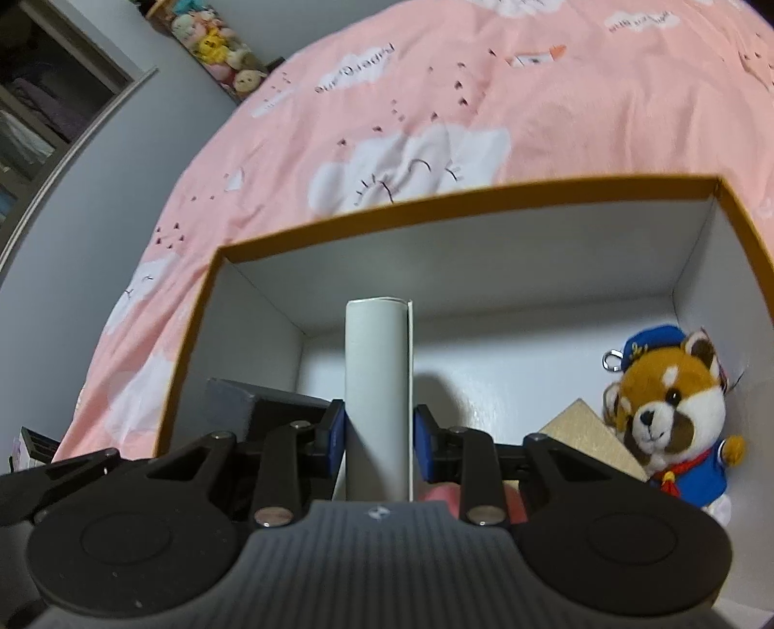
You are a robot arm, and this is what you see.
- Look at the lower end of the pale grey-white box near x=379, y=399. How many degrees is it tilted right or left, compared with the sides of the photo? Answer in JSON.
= {"direction": "right", "degrees": 1}
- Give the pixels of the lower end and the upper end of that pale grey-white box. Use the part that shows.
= x=381, y=501 and x=378, y=296
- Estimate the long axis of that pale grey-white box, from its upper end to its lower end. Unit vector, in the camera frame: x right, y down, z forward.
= [0.02, 0.96, -0.28]
